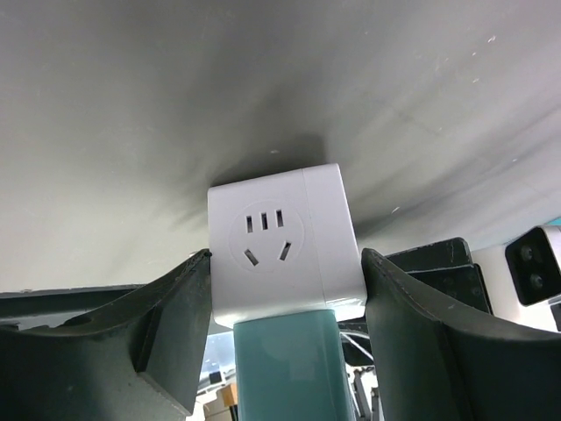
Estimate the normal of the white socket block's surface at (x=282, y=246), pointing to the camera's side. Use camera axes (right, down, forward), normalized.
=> [-0.09, -0.44, -0.89]
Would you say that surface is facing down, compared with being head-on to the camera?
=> no
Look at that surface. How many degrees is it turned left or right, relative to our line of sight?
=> 5 degrees left
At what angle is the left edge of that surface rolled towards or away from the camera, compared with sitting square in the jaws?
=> 3 degrees away from the camera
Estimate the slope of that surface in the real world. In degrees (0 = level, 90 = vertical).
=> 89 degrees
